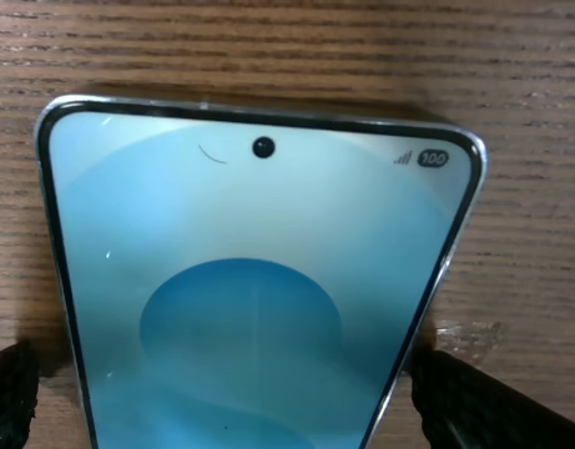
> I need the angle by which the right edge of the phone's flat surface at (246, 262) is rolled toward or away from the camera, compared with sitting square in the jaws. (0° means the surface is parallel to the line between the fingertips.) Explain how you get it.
Normal (right, down, forward): x=0.11, y=0.49, z=-0.87
Line between the fingertips: x=0.99, y=0.01, z=0.14
Result: 0°
